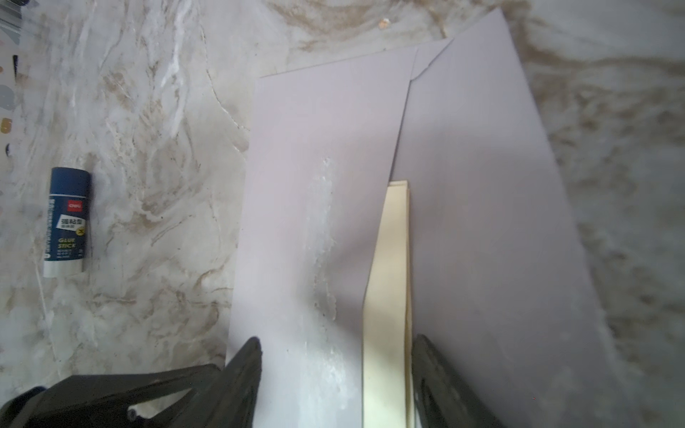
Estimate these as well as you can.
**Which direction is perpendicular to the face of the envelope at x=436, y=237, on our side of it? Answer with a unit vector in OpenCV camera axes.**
(-0.43, -0.06, -0.90)

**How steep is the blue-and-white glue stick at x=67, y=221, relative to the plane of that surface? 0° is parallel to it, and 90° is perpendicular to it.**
3 deg

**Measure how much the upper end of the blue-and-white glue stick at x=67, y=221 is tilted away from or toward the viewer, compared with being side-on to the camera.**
0 deg

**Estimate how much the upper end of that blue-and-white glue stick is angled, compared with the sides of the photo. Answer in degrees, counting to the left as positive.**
-1

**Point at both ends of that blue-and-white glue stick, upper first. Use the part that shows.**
x=69, y=168 and x=66, y=276

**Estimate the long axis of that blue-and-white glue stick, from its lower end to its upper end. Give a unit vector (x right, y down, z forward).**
(-0.01, -1.00, 0.02)

